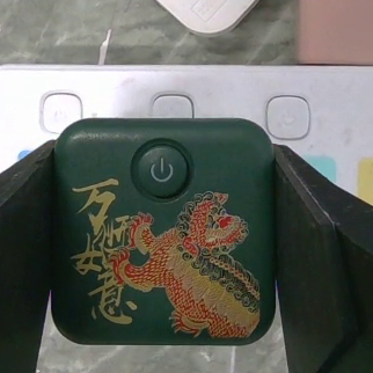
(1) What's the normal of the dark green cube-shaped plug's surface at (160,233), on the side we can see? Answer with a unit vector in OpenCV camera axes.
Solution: (-0.04, 0.04, -1.00)
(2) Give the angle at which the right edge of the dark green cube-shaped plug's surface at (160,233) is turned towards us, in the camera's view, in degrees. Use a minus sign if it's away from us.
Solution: 5
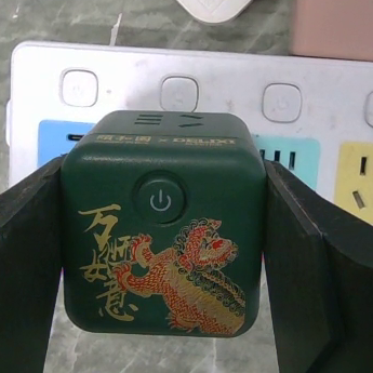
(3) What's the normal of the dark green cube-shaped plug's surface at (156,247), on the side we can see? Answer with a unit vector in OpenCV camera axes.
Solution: (-0.07, 0.29, -0.95)
